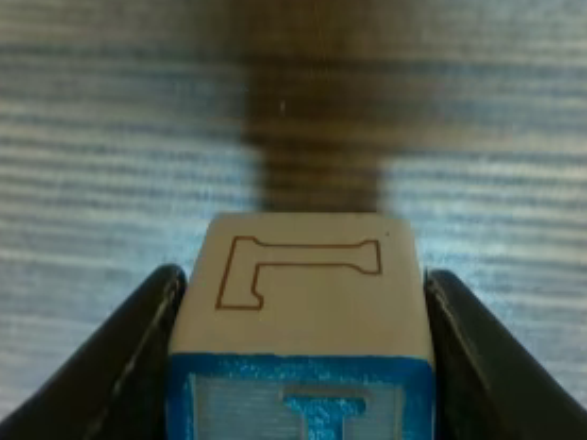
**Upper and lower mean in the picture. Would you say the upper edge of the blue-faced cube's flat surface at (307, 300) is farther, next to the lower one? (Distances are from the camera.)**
Yep.

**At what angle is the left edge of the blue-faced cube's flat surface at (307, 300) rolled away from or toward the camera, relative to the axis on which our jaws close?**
0 deg.

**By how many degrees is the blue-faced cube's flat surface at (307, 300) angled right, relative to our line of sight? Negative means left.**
1

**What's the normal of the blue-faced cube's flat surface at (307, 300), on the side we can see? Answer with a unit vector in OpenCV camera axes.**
(0.01, -0.86, -0.51)

